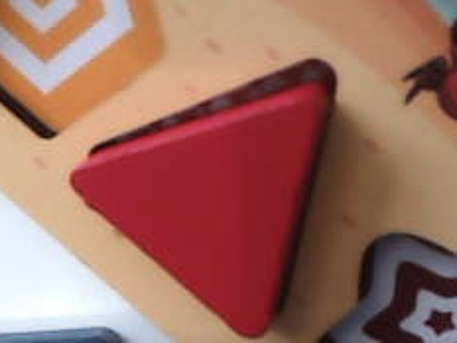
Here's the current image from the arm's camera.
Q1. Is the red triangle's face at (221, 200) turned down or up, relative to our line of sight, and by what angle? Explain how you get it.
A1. Normal (right, down, forward): x=-0.20, y=0.24, z=-0.95
Result: Down by 16°

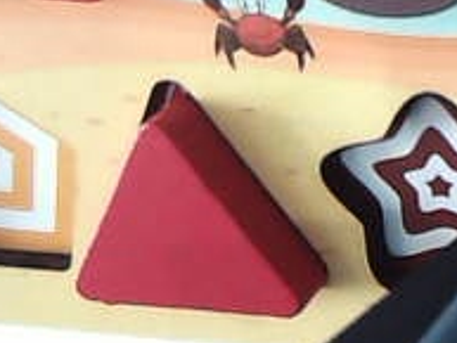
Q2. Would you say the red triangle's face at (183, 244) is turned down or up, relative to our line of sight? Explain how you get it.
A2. Normal (right, down, forward): x=-0.48, y=0.46, z=-0.75
Result: Down

